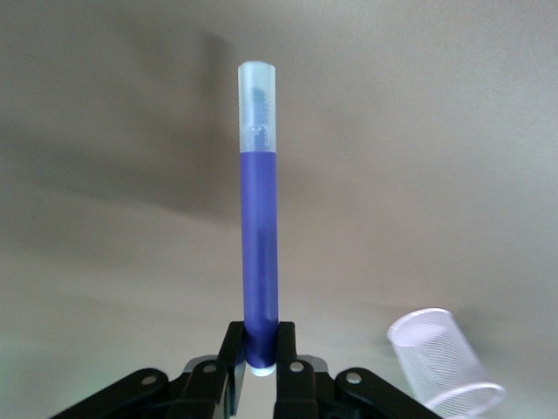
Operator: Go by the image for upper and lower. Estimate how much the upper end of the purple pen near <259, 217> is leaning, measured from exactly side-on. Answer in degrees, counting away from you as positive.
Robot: -7
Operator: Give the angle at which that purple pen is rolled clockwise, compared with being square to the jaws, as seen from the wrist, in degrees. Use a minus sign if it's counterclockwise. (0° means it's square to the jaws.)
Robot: 1
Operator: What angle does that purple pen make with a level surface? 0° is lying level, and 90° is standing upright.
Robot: 33°.
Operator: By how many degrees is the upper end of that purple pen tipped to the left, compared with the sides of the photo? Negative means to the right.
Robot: 0
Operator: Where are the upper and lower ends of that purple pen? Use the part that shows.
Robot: <259, 61> and <259, 375>
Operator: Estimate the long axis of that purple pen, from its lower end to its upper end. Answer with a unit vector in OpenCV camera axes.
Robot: x=0.00, y=-1.00, z=-0.08
